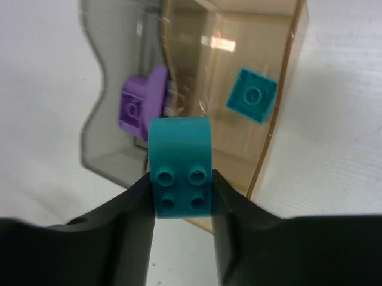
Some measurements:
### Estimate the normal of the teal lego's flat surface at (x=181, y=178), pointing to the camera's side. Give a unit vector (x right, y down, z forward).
x=0.03, y=0.27, z=-0.96

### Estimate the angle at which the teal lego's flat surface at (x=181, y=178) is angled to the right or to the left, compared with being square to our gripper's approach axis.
to the right by 2 degrees

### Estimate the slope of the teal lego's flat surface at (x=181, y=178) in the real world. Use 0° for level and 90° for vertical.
32 degrees

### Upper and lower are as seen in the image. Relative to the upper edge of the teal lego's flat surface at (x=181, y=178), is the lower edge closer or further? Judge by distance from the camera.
further

